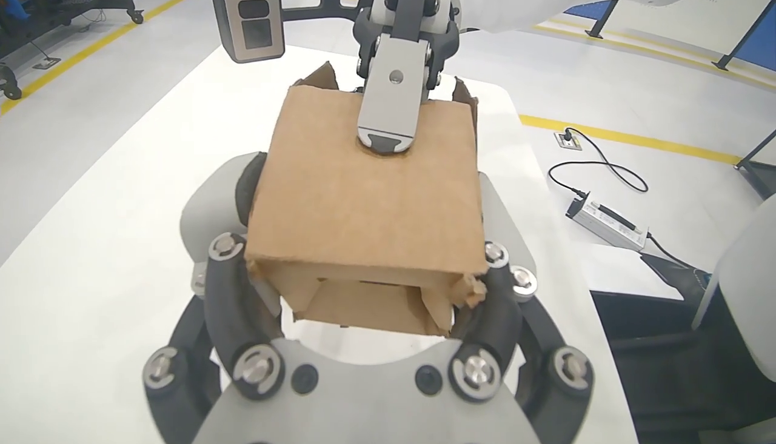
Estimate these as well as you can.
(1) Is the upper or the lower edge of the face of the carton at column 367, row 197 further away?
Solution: The upper edge
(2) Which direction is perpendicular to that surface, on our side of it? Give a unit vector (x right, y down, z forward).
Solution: (0.05, -0.40, -0.91)
